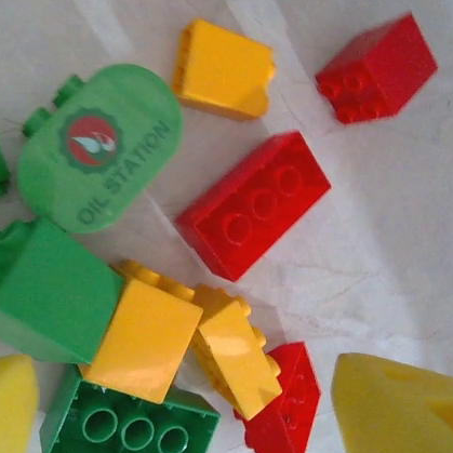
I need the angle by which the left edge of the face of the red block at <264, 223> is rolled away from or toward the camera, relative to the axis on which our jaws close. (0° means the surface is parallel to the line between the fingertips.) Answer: 17 degrees toward the camera
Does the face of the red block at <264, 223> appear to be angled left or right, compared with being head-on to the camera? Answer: right
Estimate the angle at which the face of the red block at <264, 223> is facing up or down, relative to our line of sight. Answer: 3 degrees up
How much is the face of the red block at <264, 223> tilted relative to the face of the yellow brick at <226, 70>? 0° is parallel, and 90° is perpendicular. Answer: 10 degrees
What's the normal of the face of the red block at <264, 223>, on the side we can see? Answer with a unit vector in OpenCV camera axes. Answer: (0.39, -0.04, -0.92)
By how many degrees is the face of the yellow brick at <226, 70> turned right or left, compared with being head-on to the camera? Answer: 30 degrees right
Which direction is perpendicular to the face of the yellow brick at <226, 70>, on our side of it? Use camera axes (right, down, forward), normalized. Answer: (0.48, 0.10, -0.87)
